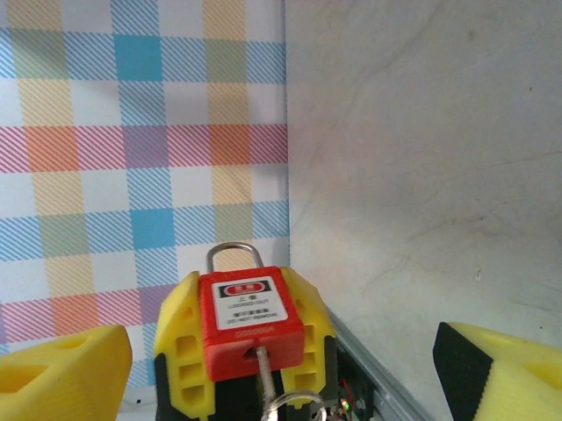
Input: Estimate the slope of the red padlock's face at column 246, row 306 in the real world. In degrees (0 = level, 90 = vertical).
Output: 88 deg.
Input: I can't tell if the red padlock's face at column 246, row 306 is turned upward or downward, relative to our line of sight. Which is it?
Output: Up.
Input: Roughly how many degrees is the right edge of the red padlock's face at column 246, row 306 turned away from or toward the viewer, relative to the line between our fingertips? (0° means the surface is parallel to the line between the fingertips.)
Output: 1 deg away.
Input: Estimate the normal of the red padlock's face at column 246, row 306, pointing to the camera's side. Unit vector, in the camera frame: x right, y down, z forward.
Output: [0.01, -0.90, -0.43]
